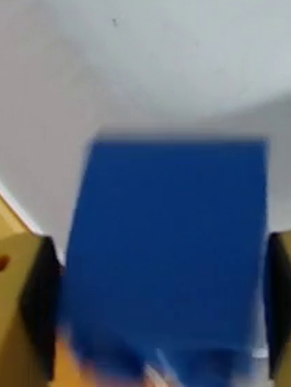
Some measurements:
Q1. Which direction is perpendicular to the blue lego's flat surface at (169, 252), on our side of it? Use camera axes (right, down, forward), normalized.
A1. [-0.10, -0.47, -0.88]

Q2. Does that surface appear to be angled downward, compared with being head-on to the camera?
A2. no

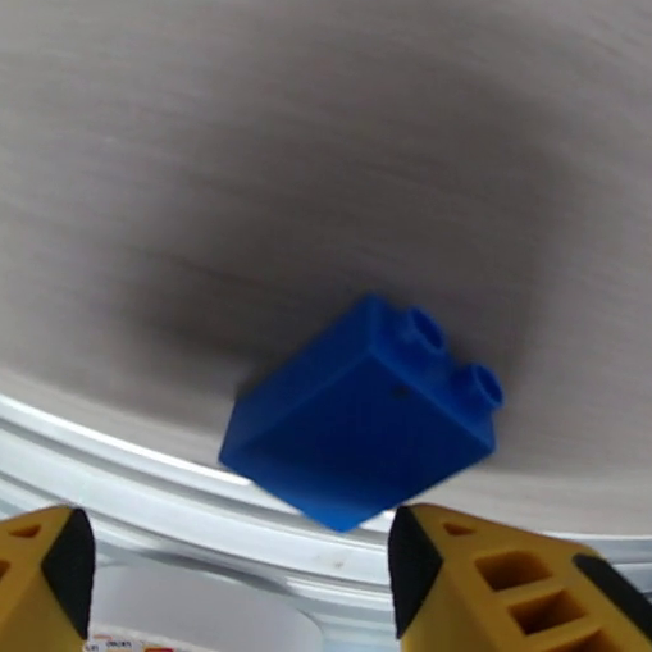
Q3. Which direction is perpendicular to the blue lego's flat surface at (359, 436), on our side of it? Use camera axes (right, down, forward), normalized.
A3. [-0.09, 0.57, -0.82]

